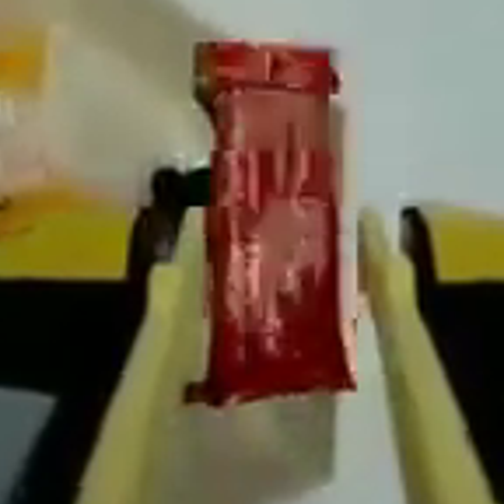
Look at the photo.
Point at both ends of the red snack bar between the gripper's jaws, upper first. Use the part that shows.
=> (263, 40) and (281, 401)
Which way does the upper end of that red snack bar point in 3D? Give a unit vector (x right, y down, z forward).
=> (-0.03, -0.95, 0.31)
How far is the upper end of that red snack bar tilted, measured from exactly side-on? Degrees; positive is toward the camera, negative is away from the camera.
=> -22
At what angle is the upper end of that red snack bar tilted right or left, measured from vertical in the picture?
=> Left by 3°
